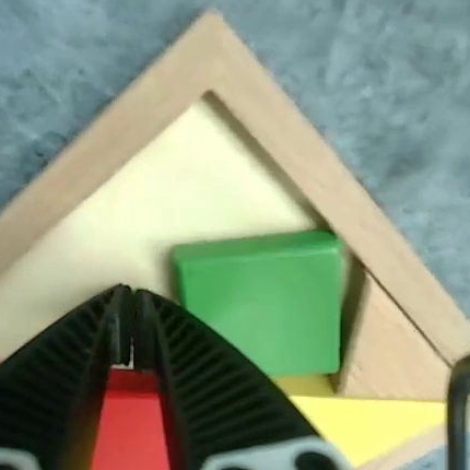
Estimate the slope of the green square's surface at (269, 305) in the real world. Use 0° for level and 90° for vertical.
1°
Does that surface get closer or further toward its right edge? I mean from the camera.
further
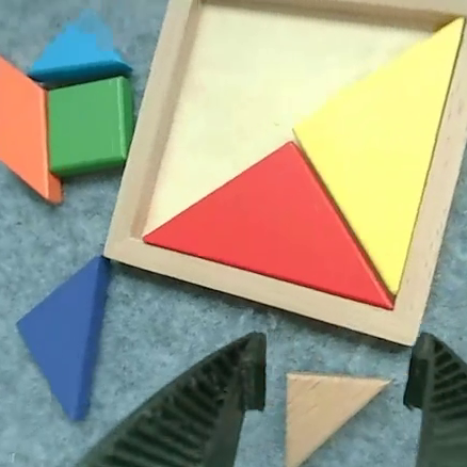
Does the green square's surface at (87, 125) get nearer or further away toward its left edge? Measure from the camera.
further away
